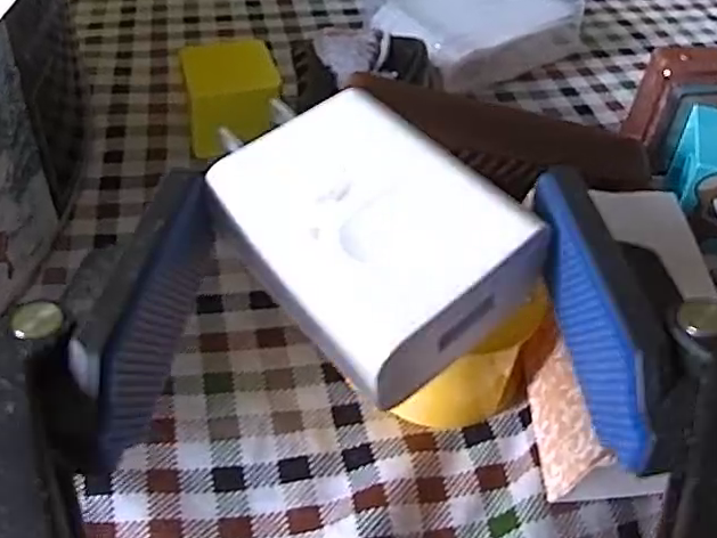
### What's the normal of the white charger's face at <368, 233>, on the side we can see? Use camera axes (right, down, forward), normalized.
x=-0.09, y=-0.51, z=-0.85

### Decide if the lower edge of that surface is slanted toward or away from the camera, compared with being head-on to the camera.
Toward

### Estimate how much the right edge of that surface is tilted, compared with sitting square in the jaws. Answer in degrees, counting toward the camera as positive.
5

